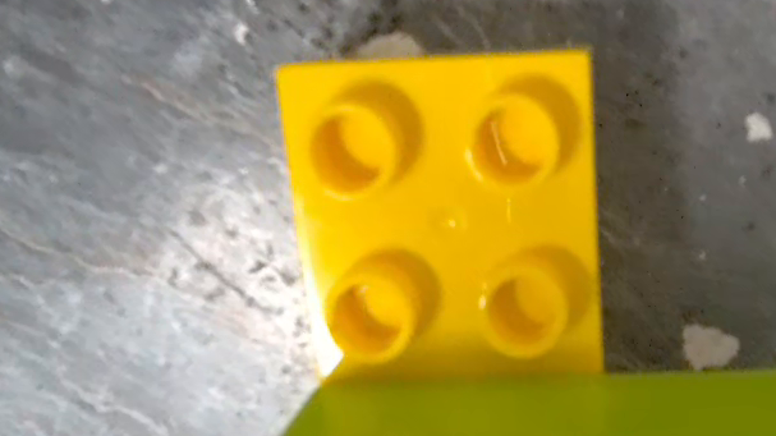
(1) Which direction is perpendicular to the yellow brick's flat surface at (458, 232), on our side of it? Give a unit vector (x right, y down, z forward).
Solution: [-0.21, 0.17, -0.96]
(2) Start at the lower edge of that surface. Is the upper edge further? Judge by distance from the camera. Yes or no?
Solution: No
